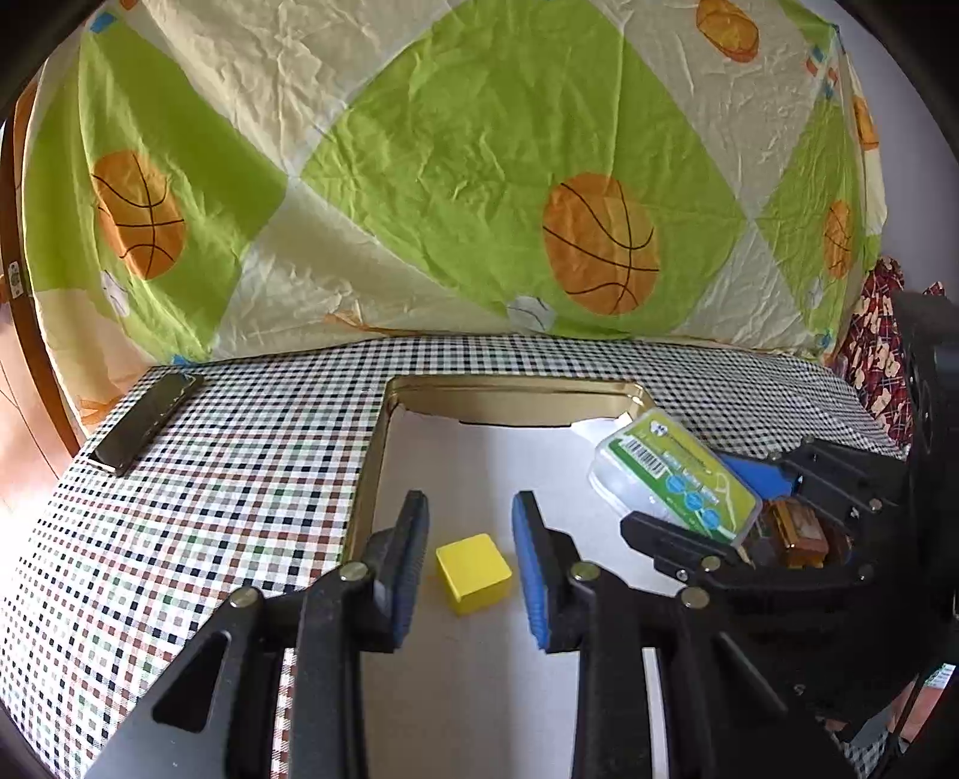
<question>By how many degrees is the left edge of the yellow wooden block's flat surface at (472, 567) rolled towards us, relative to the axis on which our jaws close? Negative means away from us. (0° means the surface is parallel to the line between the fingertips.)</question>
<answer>0</answer>
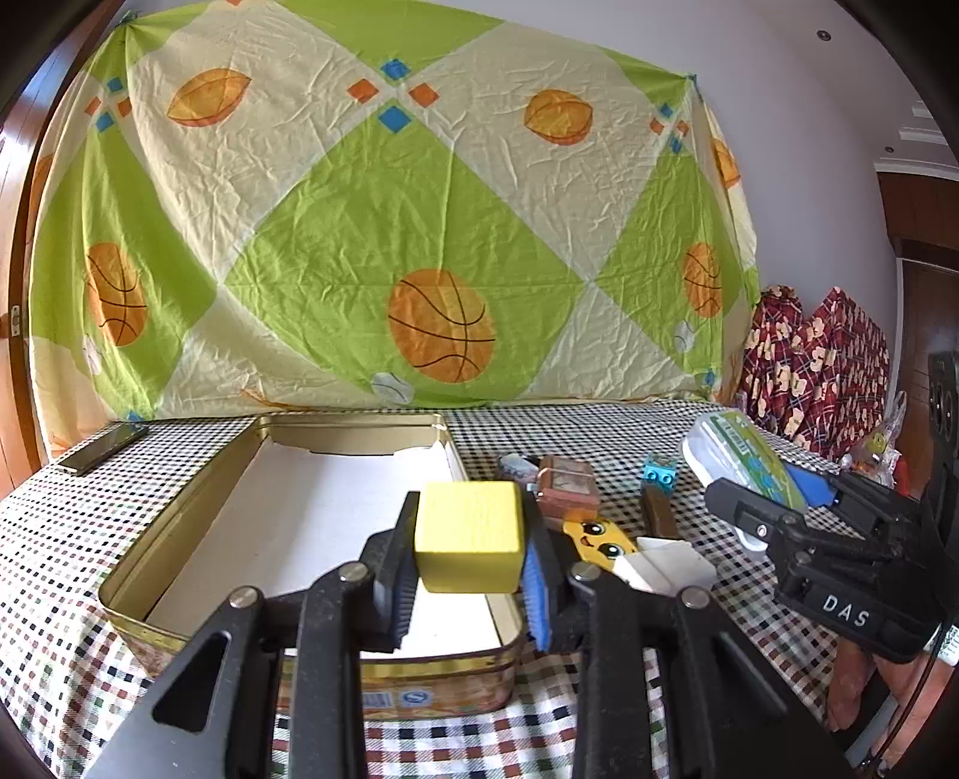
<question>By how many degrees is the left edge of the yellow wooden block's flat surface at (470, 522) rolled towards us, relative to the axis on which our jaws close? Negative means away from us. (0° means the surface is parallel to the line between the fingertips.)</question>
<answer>-1</answer>
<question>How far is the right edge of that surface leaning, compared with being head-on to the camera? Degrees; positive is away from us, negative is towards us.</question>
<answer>0</answer>
